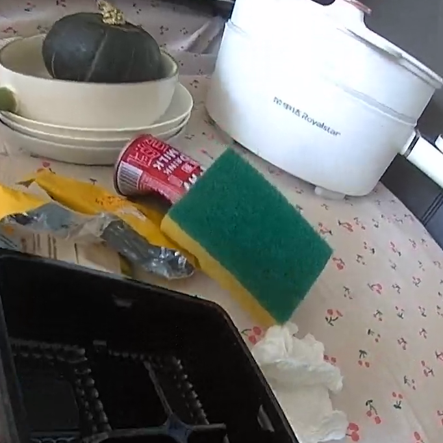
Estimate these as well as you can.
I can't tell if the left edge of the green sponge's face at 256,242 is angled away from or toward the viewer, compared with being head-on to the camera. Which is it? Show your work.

Normal (right, down, forward): x=0.40, y=-0.23, z=-0.89
Result: toward

